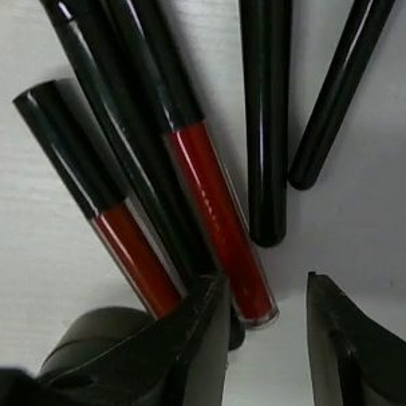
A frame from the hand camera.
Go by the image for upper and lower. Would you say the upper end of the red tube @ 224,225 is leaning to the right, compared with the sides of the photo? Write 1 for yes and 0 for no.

0

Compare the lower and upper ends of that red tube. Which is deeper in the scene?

Lower.

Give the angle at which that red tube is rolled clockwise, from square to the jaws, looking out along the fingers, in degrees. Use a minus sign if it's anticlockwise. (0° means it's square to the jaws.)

-22

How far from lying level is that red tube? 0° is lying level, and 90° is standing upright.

1 degree.

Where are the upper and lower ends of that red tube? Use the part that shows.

182,127 and 267,322

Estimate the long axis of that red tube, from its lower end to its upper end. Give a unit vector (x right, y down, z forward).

(-0.38, -0.88, -0.29)

